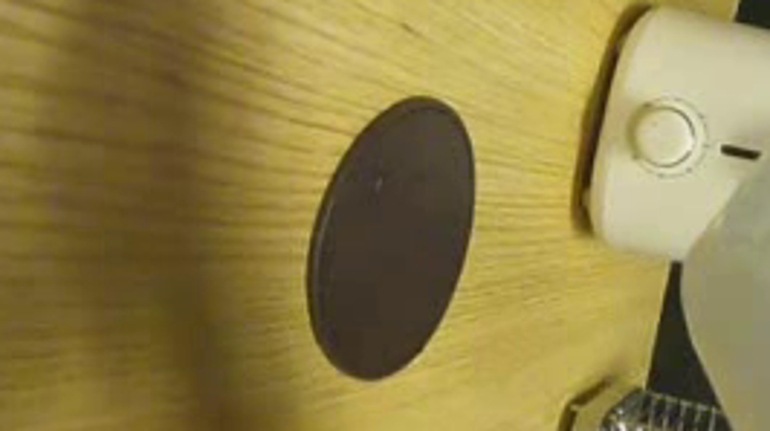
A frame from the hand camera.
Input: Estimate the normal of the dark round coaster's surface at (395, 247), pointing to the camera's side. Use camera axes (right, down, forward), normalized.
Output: [0.83, 0.25, -0.50]
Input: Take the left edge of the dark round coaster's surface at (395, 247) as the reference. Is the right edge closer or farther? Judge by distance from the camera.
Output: Farther.
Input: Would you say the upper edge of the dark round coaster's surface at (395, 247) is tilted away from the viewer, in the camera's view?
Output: No.
